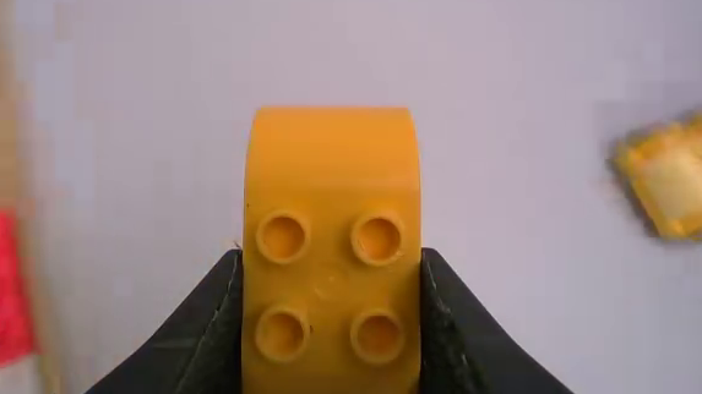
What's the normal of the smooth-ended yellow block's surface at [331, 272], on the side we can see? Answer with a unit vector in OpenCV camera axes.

x=0.05, y=-0.01, z=-1.00

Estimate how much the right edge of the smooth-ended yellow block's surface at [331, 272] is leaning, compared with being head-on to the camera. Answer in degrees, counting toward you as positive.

0

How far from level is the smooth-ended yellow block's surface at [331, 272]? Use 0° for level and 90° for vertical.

15 degrees

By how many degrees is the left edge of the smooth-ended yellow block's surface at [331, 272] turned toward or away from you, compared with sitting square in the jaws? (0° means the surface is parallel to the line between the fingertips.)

away by 1 degree

